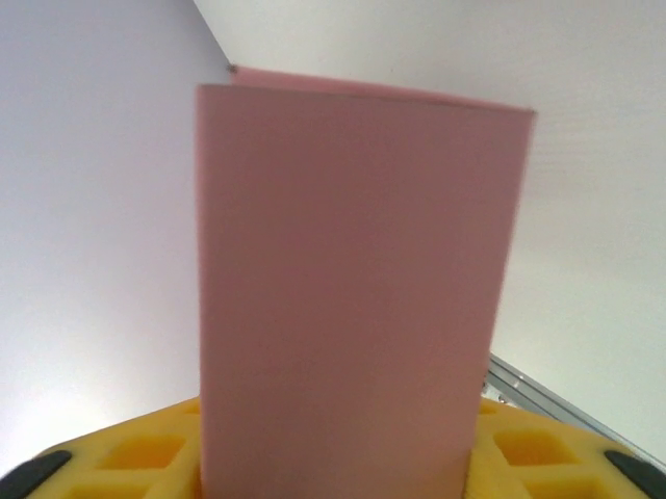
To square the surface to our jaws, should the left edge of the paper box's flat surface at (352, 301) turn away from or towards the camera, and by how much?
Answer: turn it away from the camera by 6°
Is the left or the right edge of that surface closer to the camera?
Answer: left
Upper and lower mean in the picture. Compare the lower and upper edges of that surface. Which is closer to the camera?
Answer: upper
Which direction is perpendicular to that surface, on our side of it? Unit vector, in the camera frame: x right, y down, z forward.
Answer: (0.09, 0.21, -0.97)
